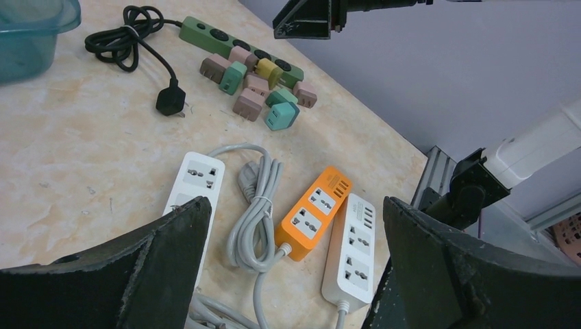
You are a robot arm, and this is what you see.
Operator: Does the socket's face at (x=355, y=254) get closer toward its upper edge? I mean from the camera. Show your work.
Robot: Normal (right, down, forward): (0.46, -0.64, -0.62)
Result: No.
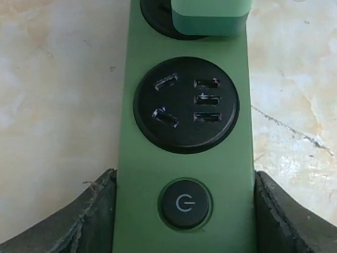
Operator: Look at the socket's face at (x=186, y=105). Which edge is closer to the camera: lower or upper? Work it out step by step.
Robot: Normal (right, down, forward): (-0.02, -0.36, -0.93)
Result: The lower edge.
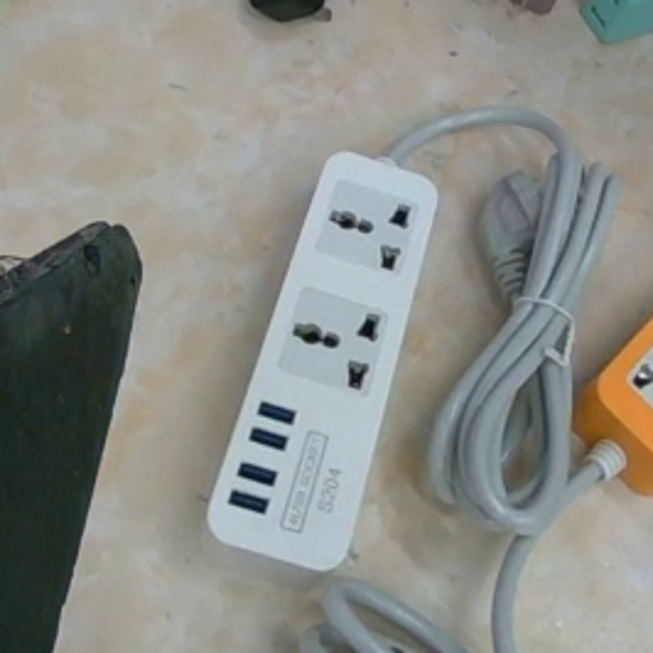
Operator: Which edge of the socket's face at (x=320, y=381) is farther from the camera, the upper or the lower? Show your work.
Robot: Normal (right, down, forward): (0.15, -0.38, -0.91)
Result: The upper edge.
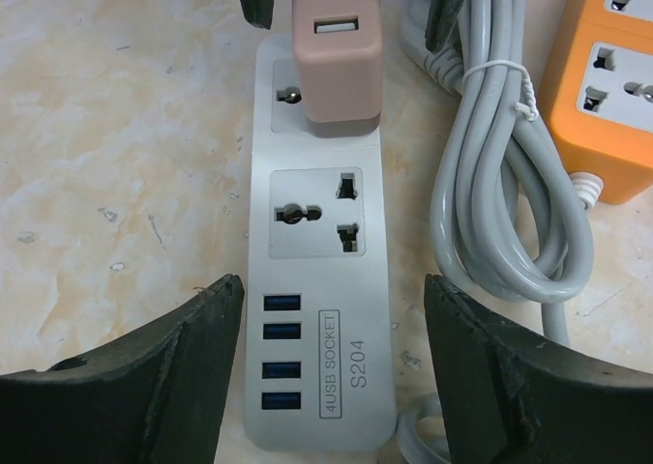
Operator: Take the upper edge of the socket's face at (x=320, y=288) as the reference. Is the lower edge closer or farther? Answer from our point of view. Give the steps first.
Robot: Normal (right, down, forward): (-0.08, -0.29, -0.95)
Result: Closer.
